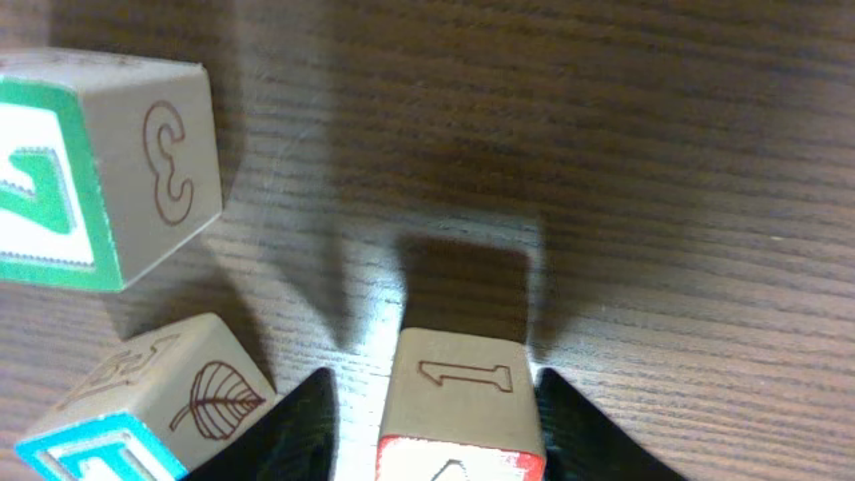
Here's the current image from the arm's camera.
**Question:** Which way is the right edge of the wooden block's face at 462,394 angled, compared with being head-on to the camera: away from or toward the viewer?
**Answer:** away

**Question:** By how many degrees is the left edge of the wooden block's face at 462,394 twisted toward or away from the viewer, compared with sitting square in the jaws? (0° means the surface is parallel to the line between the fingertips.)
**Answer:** 6 degrees toward

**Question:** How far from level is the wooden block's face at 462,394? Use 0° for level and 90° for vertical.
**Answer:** 87 degrees

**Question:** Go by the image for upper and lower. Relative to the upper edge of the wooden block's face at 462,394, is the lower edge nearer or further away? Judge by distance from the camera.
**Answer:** nearer

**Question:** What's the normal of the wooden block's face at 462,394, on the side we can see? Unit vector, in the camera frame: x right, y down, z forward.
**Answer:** x=0.11, y=-0.87, z=-0.49

